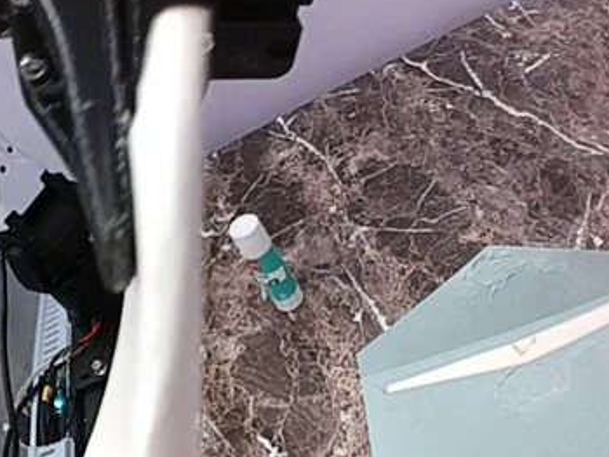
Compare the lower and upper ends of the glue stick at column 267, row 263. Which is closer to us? Upper
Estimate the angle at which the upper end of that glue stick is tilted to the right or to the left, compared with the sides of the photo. 31° left
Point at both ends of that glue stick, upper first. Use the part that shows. column 238, row 217 and column 295, row 309
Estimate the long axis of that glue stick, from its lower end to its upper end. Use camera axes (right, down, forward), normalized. [-0.35, -0.67, -0.66]
